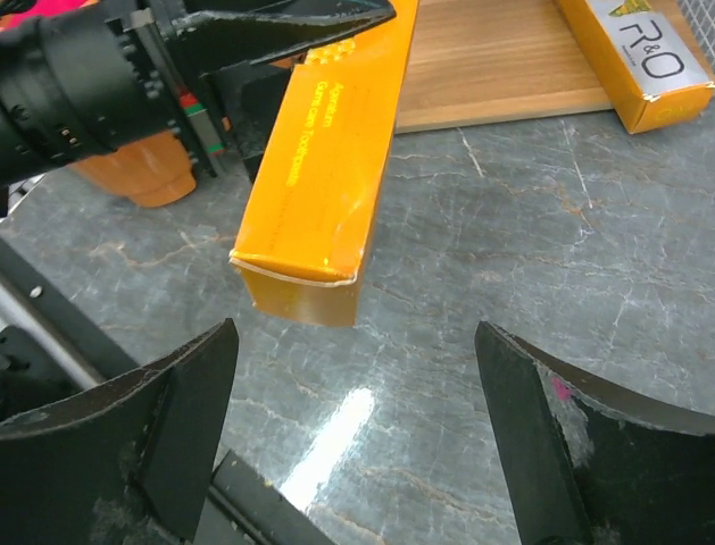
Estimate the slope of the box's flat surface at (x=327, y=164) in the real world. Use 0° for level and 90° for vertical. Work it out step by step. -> Normal (right, down, forward): x=-0.04, y=-0.39, z=-0.92
Up: x=-0.18, y=-0.43, z=-0.89
Result: 8°
